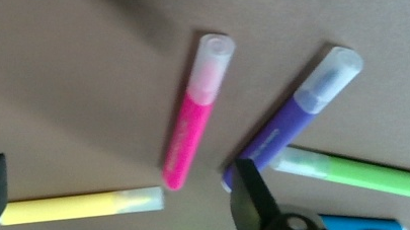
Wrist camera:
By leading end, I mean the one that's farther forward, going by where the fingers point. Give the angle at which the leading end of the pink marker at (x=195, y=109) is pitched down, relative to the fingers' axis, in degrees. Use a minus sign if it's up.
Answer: 52
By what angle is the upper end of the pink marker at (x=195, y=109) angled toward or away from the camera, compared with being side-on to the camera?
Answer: toward the camera by 54 degrees
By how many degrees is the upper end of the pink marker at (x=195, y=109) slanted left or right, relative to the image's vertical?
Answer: right by 19 degrees
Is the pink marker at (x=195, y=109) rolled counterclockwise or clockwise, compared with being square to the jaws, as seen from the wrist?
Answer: clockwise
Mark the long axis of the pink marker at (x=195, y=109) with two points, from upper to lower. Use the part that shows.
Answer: (x=221, y=34) and (x=169, y=188)
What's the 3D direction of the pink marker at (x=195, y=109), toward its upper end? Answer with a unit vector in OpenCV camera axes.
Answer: [0.22, -0.58, -0.78]
